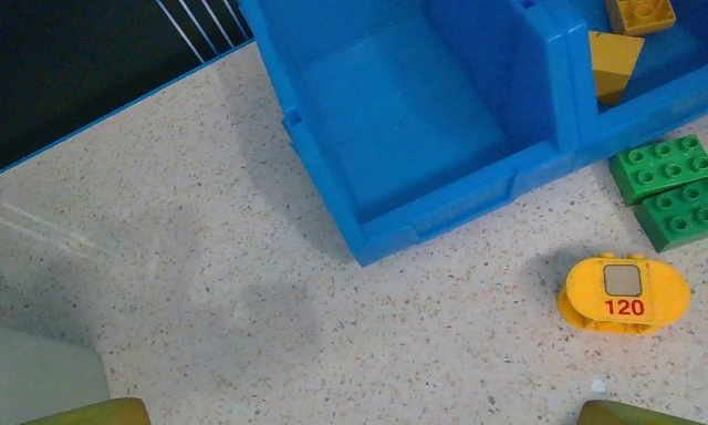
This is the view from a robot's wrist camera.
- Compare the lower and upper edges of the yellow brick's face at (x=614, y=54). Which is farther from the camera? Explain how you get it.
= Normal (right, down, forward): x=-0.24, y=-0.37, z=-0.90
Result: The upper edge
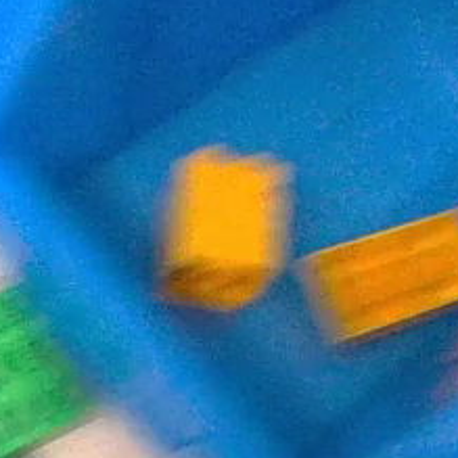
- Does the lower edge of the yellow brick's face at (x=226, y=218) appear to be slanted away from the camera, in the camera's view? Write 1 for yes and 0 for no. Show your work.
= Normal (right, down, forward): x=0.25, y=-0.40, z=-0.88
Result: 0
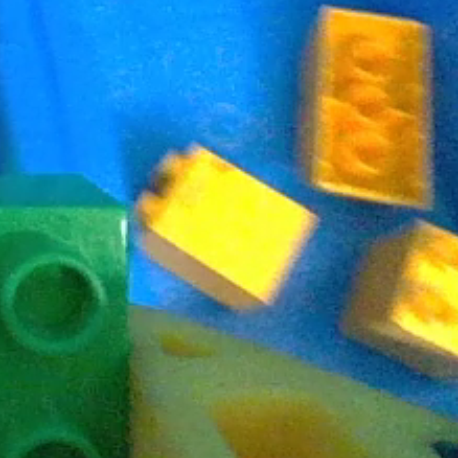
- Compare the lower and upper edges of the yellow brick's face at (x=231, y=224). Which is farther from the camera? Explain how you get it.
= Normal (right, down, forward): x=0.28, y=-0.18, z=-0.94
Result: The upper edge
